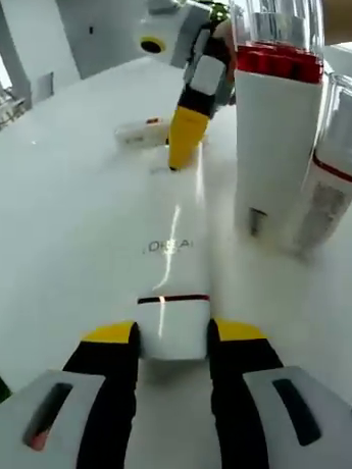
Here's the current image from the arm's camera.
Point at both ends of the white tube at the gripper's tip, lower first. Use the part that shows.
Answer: (x=177, y=359) and (x=173, y=145)
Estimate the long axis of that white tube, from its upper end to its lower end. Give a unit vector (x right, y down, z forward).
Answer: x=0.02, y=0.81, z=-0.58
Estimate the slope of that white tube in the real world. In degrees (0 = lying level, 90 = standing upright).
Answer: 1 deg
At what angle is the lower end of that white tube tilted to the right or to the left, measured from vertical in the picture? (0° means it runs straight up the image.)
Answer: to the right by 1 deg
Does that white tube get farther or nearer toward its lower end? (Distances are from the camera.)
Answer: nearer
